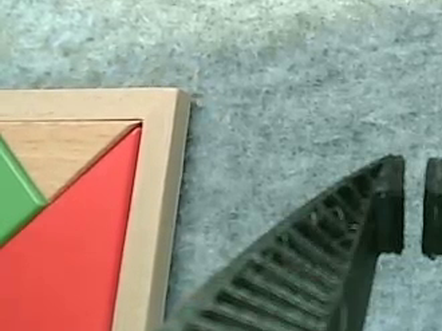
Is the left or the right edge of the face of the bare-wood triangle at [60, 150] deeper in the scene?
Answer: Left.
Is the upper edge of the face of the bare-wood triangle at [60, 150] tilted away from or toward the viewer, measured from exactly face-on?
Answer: Away.
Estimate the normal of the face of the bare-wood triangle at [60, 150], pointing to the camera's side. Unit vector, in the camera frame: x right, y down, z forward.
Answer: [-0.41, -0.16, -0.90]
